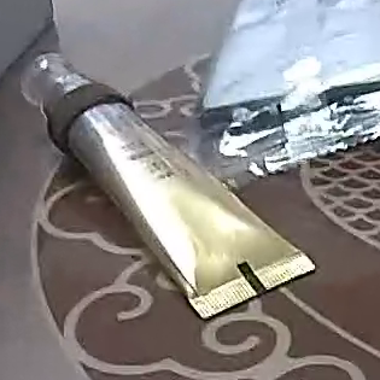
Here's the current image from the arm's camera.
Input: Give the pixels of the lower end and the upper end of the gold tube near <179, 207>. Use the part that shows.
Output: <276, 305> and <82, 111>
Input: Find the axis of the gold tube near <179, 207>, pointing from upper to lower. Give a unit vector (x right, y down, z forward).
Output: (0.56, 0.56, -0.61)
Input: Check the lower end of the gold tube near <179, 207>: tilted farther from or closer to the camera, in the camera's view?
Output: Closer to the camera.
